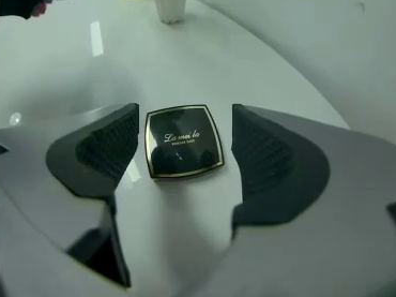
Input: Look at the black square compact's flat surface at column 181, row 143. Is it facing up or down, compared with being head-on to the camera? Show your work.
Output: Normal (right, down, forward): [0.07, -0.26, -0.96]
Result: Up
